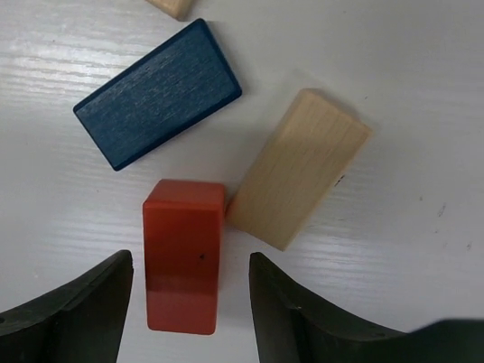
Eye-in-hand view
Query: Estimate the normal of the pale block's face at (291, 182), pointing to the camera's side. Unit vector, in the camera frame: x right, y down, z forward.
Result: (-0.02, 0.31, -0.95)
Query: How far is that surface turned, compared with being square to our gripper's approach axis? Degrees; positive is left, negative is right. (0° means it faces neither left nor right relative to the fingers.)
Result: 7
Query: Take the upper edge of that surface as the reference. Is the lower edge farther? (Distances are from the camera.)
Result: Yes
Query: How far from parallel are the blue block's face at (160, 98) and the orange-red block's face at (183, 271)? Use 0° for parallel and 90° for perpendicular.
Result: 1 degree
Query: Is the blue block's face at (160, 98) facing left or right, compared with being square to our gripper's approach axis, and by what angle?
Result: 5 degrees left
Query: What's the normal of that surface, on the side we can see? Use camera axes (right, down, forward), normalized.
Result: (0.01, 0.29, -0.96)
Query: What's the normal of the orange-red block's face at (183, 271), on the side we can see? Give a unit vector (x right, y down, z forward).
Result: (0.01, 0.30, -0.96)
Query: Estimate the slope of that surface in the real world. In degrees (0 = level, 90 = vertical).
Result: 0 degrees
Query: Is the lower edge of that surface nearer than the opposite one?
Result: No
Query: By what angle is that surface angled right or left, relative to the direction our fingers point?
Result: 6 degrees left
